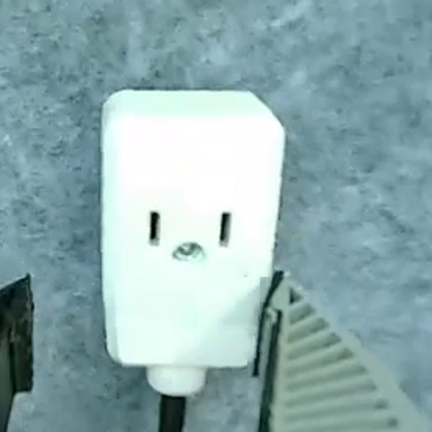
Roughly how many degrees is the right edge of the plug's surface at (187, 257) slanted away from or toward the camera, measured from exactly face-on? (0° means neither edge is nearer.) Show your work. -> Normal (right, down, forward): x=0.13, y=0.45, z=-0.88
Result: Away by 6 degrees.
